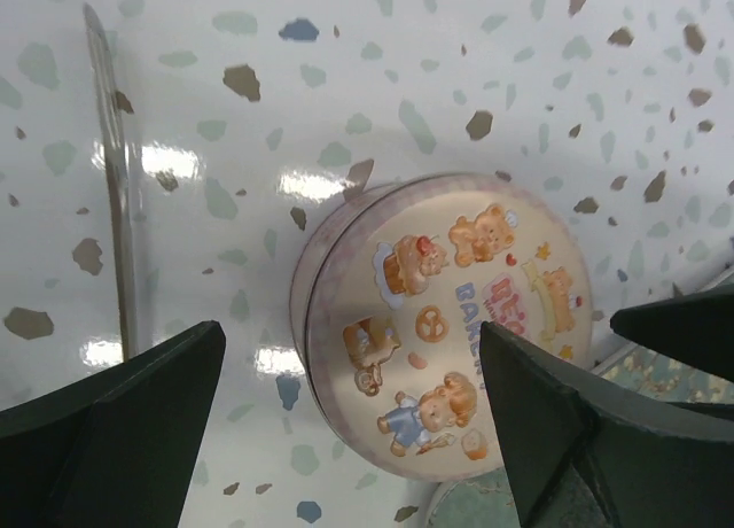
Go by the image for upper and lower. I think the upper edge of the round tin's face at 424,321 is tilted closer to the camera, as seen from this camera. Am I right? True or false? true
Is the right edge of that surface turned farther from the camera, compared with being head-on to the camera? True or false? true
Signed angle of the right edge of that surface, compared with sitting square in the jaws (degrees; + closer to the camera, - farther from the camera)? -16
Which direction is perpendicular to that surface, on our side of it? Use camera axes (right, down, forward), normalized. [0.27, 0.12, -0.96]
